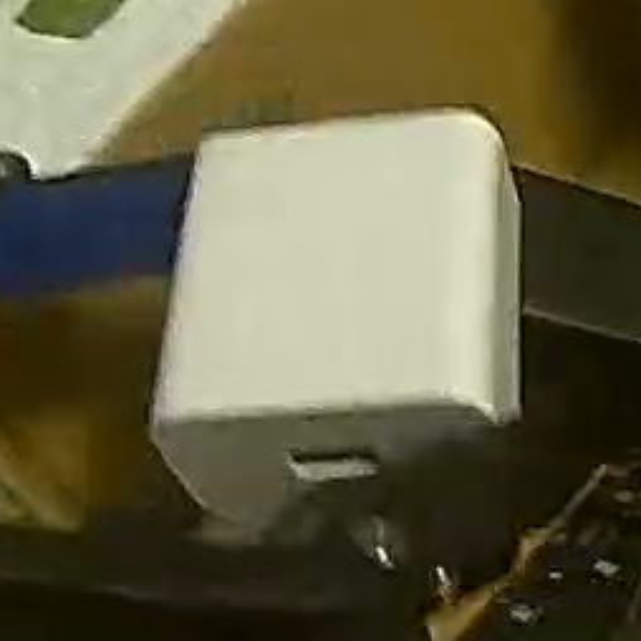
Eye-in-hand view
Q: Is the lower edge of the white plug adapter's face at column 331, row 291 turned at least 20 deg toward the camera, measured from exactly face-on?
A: yep
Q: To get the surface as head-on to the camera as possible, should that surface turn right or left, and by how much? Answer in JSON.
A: {"turn": "right", "degrees": 20}
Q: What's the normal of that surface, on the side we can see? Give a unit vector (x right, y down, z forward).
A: x=-0.28, y=-0.57, z=-0.77
